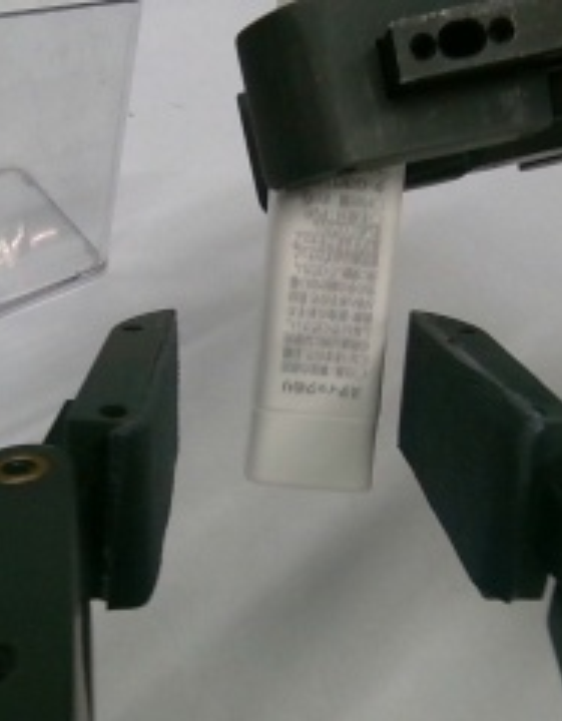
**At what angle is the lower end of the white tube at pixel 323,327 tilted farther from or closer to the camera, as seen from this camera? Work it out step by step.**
Ends: lower 306,488; upper 341,162
Axis, upper to lower (right, down, forward): [-0.10, 0.99, 0.11]
Result: farther by 3°

